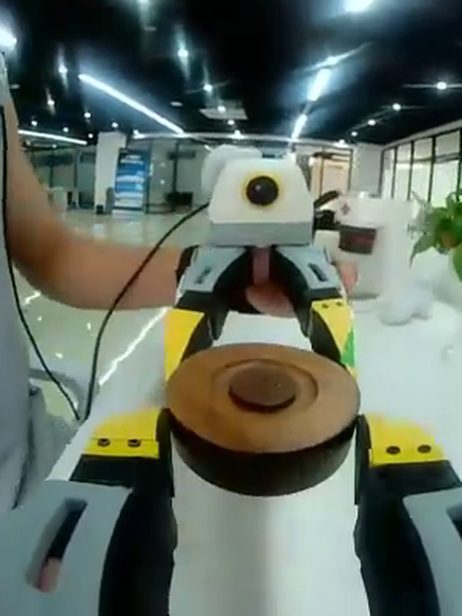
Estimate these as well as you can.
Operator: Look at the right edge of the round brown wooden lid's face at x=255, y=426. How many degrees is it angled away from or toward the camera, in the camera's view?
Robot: 0 degrees
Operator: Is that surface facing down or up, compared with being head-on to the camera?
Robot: up
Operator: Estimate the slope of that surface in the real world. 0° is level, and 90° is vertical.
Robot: 8 degrees
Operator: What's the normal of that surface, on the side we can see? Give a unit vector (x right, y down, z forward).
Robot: [-0.02, -0.87, -0.49]
